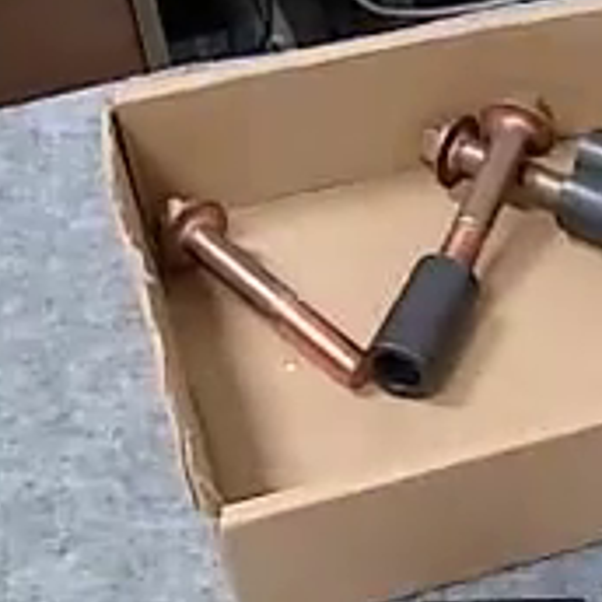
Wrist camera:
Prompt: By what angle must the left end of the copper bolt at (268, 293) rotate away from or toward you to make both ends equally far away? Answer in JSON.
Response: {"turn": "toward", "degrees": 33}

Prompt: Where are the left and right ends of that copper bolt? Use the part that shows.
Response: (165, 205) and (366, 378)

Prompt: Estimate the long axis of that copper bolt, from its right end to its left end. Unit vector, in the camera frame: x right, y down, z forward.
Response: x=-0.64, y=-0.56, z=0.53

